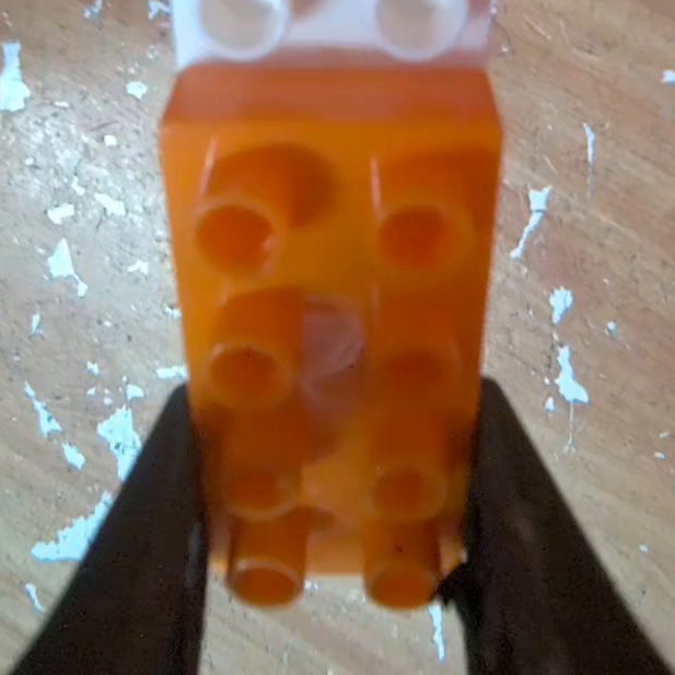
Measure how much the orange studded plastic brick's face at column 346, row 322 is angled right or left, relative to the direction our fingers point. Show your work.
Normal (right, down, forward): [-0.02, 0.64, -0.77]
Fingers: [0.01, -0.76, 0.65]
Result: 1° left
